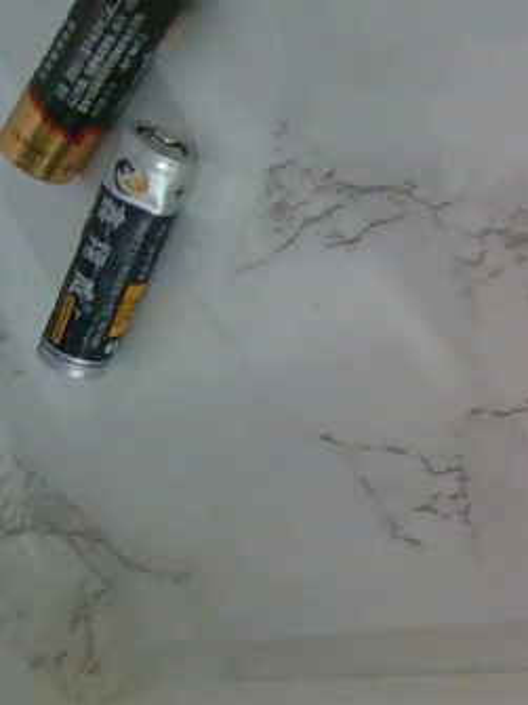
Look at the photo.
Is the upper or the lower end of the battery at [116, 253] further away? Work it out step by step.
Ends: upper [167, 131]; lower [66, 375]
Axis, lower to upper (right, down, forward): [0.40, -0.80, -0.46]
Result: Lower.
